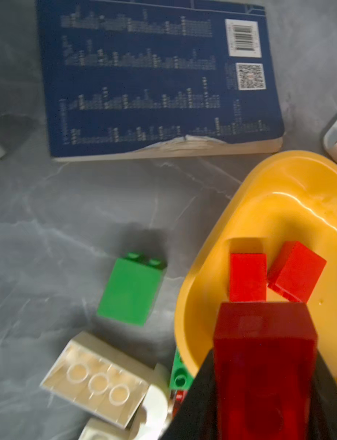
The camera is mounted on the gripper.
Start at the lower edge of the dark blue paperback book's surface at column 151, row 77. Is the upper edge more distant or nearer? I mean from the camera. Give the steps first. Normal (right, down, forward): x=-0.16, y=-0.11, z=-0.98
Result: more distant
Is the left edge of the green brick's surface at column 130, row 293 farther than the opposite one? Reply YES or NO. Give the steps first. Normal (right, down, forward): x=-0.14, y=-0.06, z=-0.99
Result: YES
